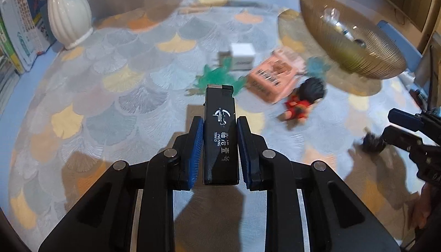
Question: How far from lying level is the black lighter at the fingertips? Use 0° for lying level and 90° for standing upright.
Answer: 3 degrees

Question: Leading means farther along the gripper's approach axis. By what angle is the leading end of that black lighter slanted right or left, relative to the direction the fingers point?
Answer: 1 degree right

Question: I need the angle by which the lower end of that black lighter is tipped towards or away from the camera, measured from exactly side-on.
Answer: 24 degrees towards

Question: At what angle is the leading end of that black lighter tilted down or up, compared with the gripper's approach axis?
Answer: 33 degrees up

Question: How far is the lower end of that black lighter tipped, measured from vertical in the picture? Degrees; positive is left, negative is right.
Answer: 0

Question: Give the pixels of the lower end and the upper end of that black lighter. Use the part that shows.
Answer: <219, 185> and <220, 85>

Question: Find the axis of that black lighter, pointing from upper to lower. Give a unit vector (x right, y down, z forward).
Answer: [0.00, 0.90, -0.43]

